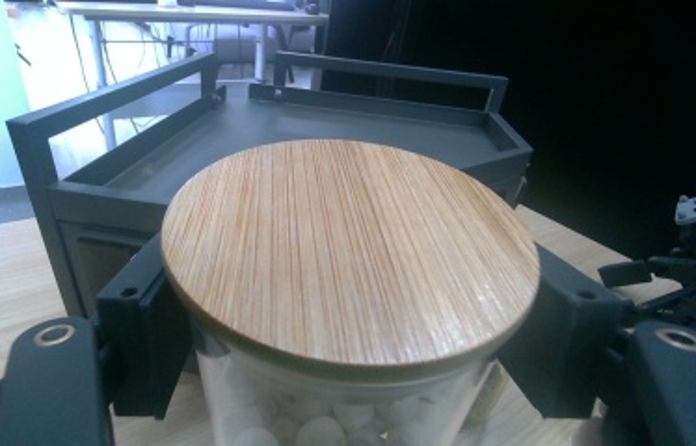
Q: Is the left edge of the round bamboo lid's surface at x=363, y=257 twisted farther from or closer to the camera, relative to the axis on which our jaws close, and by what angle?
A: 3 degrees closer
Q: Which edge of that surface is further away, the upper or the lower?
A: upper
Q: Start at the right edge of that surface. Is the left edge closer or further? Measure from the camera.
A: closer
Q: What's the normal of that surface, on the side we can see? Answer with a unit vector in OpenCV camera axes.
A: [0.11, -0.80, -0.59]
